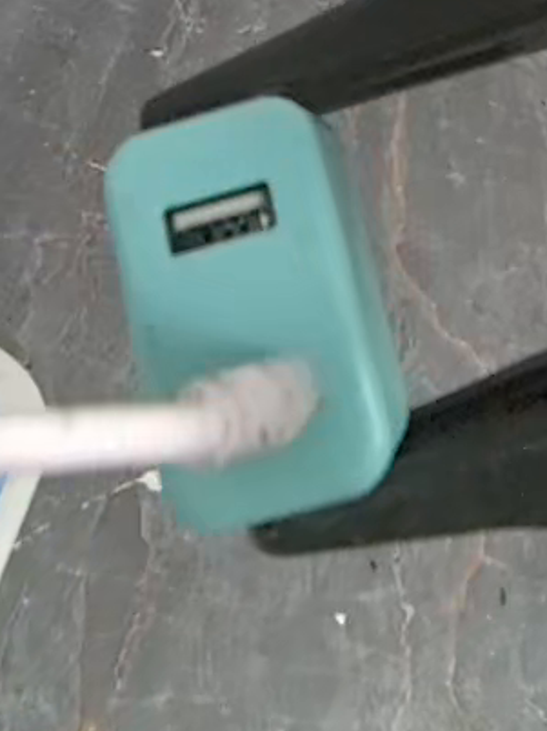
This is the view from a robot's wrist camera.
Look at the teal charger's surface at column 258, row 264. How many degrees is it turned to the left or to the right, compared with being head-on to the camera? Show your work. Normal (right, down, forward): x=-0.11, y=0.10, z=-0.99
Result: 7° left
